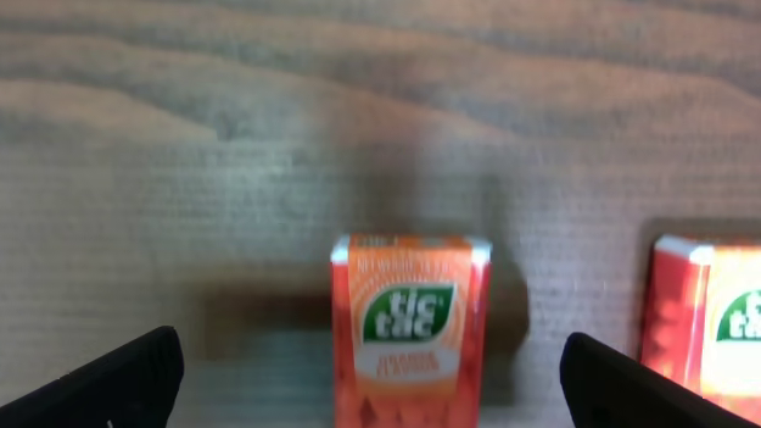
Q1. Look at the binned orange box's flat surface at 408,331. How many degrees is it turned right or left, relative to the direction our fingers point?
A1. right by 5°

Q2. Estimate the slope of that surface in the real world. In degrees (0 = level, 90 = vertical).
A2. 2°

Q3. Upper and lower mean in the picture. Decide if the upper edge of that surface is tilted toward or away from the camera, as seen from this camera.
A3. toward

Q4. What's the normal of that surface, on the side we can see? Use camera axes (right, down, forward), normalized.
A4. x=0.06, y=0.18, z=-0.98

